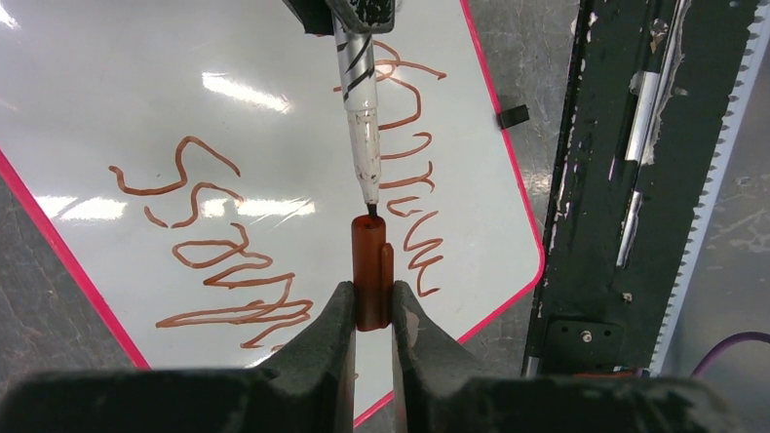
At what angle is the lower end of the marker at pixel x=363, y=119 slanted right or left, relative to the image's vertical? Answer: 6 deg right
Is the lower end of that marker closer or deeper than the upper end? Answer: Deeper
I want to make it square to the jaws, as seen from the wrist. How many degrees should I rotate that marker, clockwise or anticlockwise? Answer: Turn it 5 deg clockwise
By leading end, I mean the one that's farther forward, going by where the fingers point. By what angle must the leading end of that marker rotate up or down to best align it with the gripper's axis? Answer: Turn it 69 deg down
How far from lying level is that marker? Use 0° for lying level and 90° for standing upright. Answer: 9 deg
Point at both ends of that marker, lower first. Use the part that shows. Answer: x=373, y=213 and x=351, y=15
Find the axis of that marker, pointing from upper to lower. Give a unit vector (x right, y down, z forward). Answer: x=0.08, y=0.88, z=0.46
